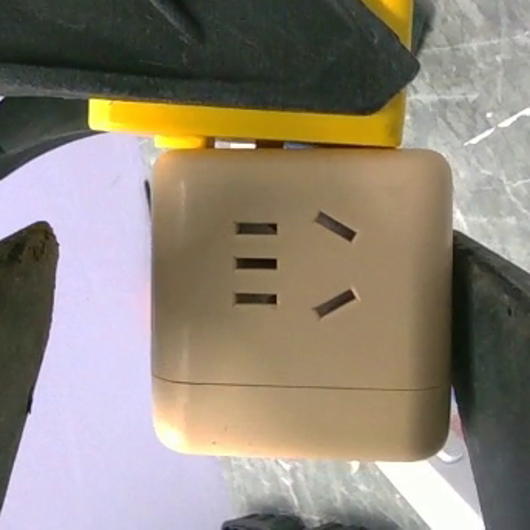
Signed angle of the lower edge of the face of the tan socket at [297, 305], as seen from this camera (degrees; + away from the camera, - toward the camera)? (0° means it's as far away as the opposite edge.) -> 13
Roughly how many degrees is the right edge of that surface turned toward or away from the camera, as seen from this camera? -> toward by 2°
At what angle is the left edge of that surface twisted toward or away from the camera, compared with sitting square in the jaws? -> away by 4°
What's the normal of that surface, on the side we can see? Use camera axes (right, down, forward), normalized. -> x=-0.08, y=0.16, z=-0.98
